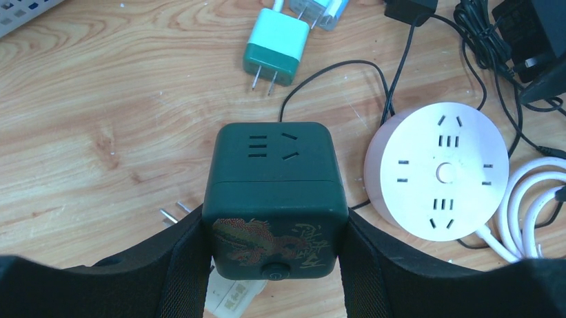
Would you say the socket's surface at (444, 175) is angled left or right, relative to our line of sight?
right
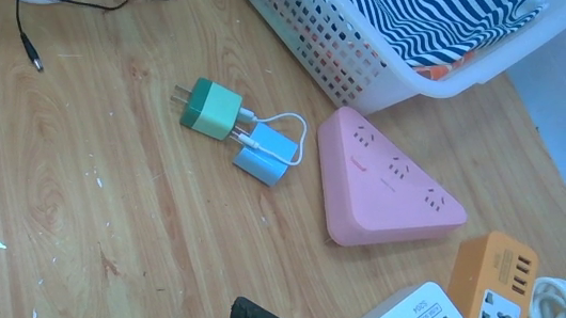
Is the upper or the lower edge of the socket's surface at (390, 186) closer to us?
the lower edge
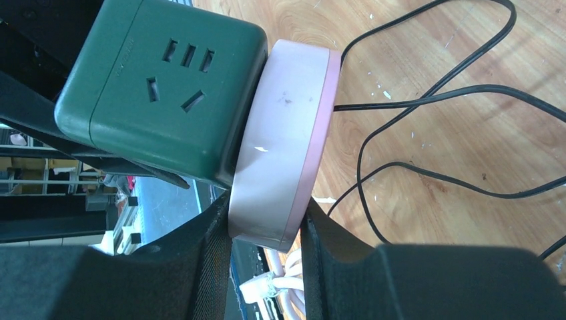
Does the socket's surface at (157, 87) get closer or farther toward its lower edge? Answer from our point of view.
closer
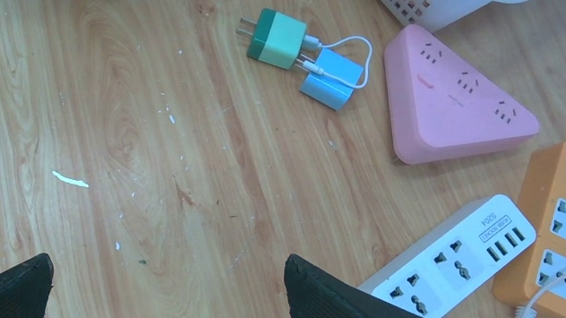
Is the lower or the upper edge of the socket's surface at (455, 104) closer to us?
the lower edge
